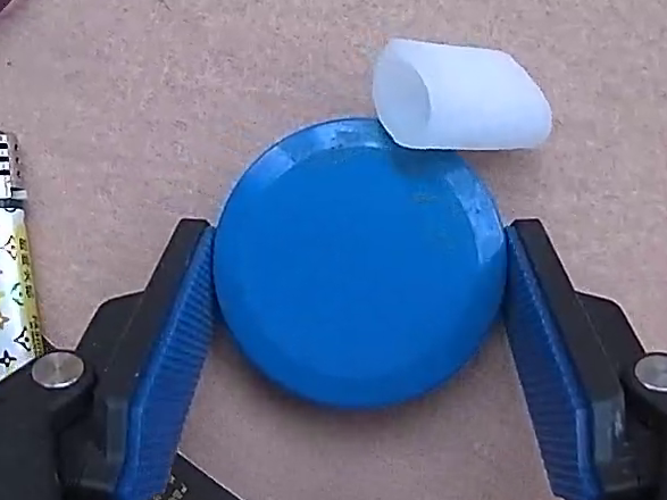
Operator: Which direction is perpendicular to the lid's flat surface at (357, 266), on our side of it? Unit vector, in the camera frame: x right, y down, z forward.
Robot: x=-0.08, y=0.03, z=-1.00
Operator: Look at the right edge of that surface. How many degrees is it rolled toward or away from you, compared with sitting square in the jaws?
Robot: 3° toward
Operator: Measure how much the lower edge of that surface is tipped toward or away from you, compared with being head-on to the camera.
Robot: 3° away
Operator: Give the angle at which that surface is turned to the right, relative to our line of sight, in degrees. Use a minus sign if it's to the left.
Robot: -3
